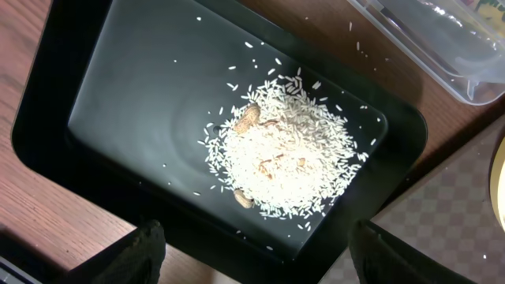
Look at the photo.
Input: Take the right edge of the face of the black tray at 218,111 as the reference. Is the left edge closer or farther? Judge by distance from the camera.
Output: farther
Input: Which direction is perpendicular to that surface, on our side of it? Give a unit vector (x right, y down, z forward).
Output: (-0.09, 0.24, -0.97)
